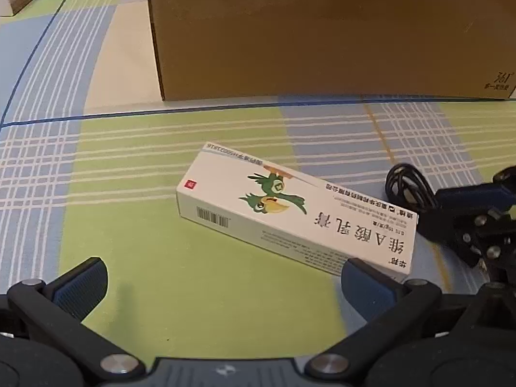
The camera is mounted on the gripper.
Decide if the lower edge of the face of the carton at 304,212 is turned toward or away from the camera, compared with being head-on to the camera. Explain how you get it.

Normal (right, down, forward): (0.08, -0.57, -0.82)
Result: Toward the camera

